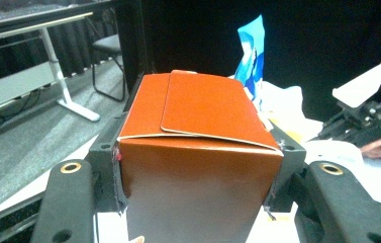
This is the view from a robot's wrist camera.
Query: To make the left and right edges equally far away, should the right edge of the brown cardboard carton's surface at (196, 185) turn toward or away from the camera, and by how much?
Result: Turn it 5 degrees toward the camera
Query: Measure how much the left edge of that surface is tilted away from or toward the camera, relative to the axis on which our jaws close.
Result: 2 degrees away from the camera
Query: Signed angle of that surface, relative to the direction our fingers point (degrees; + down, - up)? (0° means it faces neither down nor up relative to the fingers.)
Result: 10
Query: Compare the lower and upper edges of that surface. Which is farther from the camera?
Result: The lower edge
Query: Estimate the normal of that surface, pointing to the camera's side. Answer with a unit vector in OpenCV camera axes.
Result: x=0.05, y=0.46, z=-0.88
